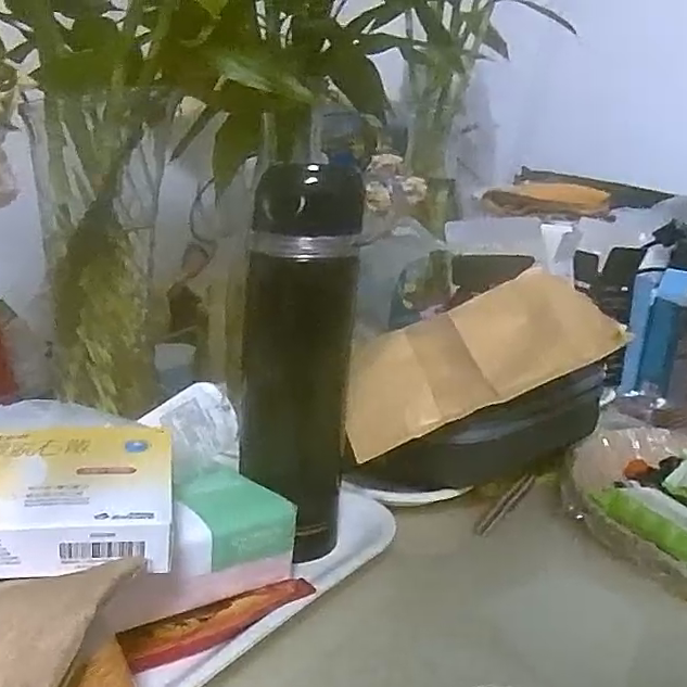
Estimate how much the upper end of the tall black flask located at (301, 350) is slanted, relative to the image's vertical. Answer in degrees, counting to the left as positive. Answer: -4
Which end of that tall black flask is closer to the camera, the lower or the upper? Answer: The upper end
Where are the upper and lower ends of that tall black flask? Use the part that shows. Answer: (320, 140) and (292, 563)
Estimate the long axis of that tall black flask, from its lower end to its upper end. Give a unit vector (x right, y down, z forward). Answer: (0.06, -0.97, -0.22)
